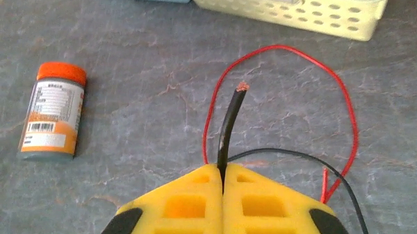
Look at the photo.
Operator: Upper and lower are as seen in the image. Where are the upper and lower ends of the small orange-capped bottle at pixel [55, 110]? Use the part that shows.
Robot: [65, 63] and [44, 160]
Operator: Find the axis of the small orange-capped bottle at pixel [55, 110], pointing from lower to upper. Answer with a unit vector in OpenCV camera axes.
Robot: (-0.03, -0.96, 0.28)
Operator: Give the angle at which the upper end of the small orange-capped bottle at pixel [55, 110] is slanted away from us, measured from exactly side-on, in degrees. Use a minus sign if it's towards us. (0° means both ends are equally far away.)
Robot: 17
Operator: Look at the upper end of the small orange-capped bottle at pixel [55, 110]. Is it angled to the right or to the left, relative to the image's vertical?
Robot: to the right
